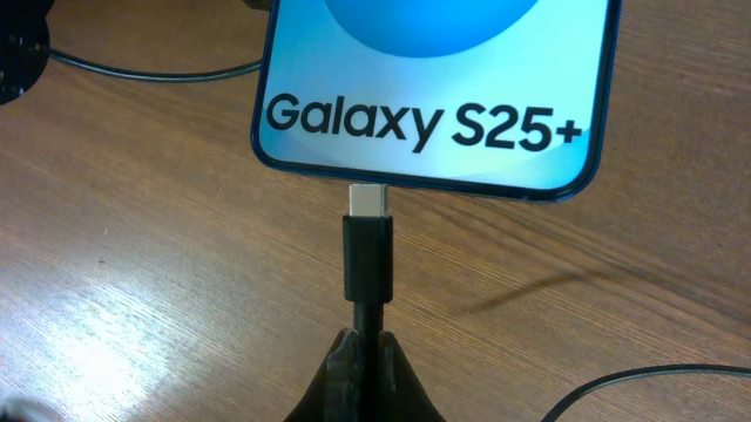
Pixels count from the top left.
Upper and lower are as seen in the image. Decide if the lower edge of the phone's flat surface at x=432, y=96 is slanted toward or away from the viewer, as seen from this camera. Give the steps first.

Normal (right, down, forward): x=-0.23, y=-0.07, z=-0.97
Result: toward

